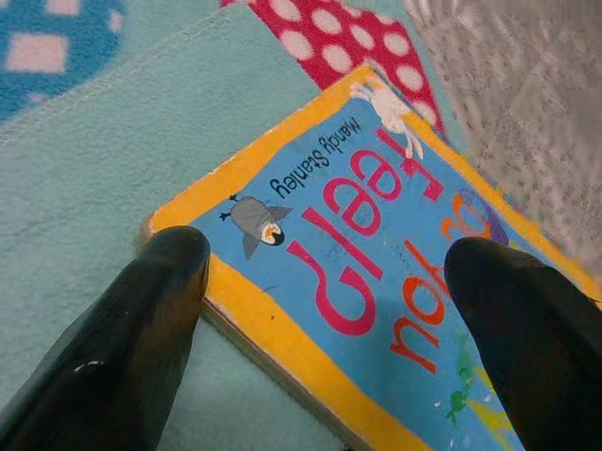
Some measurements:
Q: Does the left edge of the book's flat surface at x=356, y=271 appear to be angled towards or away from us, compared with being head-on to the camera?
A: Towards.
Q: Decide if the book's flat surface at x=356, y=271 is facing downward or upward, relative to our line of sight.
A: Up.
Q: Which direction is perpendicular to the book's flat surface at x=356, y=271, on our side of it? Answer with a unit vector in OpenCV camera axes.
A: (0.44, -0.45, -0.78)
